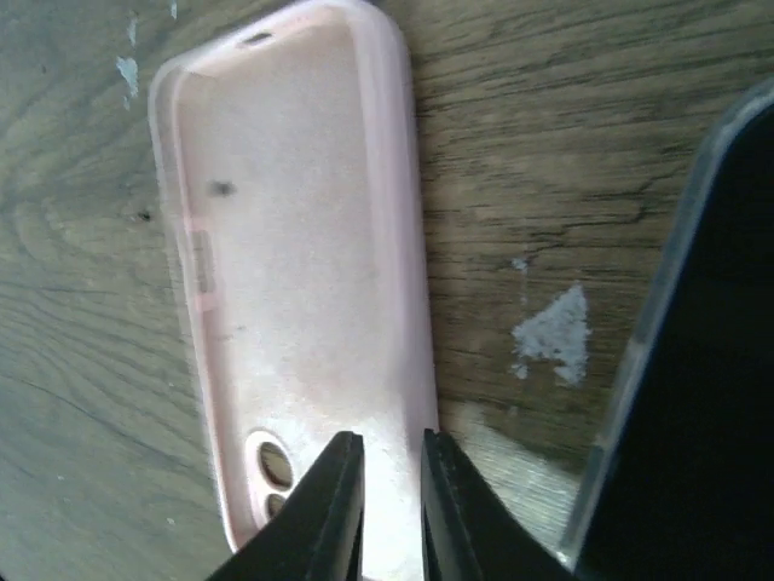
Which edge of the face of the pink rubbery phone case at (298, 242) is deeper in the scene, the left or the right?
the left edge

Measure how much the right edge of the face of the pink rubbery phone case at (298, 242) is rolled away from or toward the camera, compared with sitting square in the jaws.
34° toward the camera

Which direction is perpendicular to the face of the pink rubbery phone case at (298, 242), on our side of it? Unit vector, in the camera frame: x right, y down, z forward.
x=-0.57, y=0.16, z=-0.81

